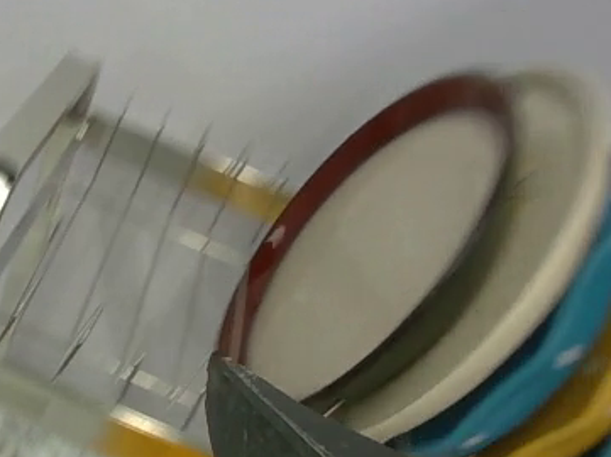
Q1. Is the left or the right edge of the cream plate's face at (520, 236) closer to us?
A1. right

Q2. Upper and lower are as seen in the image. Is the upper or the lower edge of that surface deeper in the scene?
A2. upper

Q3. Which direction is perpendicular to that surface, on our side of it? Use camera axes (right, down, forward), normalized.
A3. (-0.80, -0.53, -0.29)

